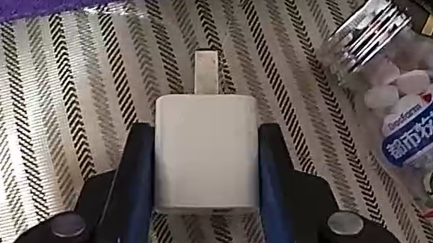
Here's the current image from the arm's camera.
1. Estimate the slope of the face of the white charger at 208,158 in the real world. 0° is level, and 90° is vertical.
9°
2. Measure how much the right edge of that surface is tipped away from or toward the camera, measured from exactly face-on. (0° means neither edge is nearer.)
Away from the camera by 2°
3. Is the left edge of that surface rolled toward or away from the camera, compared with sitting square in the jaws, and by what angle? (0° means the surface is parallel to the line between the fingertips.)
Toward the camera by 1°
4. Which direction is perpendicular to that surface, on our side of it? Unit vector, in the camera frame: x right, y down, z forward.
(0.06, -0.18, -0.98)
